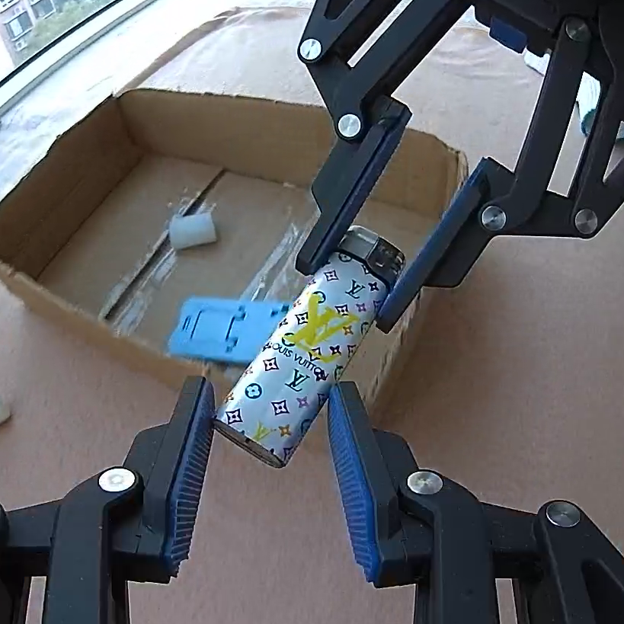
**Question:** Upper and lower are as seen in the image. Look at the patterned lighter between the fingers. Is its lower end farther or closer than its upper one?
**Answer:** closer

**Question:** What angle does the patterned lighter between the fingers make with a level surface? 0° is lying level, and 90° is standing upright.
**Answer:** 1 deg

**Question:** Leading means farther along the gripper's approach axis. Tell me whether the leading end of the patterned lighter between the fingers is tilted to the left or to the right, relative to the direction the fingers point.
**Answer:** to the right

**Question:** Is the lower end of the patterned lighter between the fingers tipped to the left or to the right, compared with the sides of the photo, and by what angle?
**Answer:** to the left by 33 deg

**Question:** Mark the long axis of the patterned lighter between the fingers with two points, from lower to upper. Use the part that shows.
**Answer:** <244, 448> and <380, 237>

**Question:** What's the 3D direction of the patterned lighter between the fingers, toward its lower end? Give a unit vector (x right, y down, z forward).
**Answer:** (-0.49, 0.74, -0.45)

